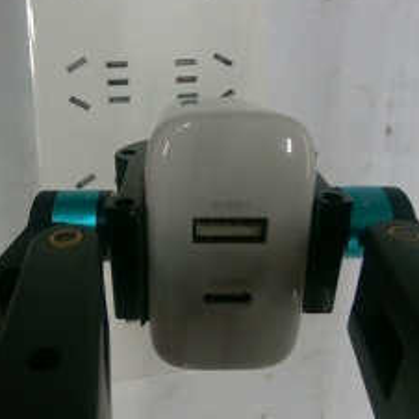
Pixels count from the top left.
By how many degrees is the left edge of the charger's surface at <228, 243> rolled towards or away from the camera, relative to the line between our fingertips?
2 degrees away
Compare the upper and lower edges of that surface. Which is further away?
lower
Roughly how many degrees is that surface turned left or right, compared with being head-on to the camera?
6 degrees right
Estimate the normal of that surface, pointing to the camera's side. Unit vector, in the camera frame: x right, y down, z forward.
x=0.05, y=0.31, z=-0.95
